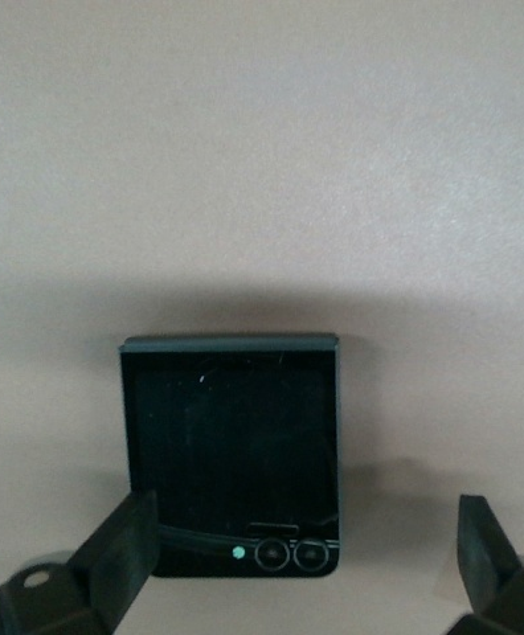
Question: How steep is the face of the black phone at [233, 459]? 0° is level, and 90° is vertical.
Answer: 1°

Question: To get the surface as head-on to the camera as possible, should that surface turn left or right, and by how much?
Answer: turn it right by 13°

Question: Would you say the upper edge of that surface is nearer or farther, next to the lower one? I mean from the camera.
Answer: nearer

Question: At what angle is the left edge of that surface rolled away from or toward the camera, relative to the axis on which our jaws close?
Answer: away from the camera by 1°

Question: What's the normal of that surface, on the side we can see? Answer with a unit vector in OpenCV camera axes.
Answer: x=-0.16, y=0.10, z=-0.98

